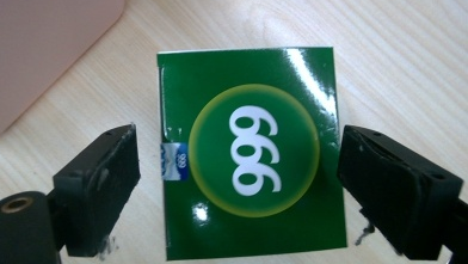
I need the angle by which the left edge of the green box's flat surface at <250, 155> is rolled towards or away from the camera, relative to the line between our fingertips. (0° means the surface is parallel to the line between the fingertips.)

Towards by 1 deg

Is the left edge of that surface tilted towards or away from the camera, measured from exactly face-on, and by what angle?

Towards by 9 deg

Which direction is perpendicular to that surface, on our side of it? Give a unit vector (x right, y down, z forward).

x=0.10, y=0.00, z=-0.99

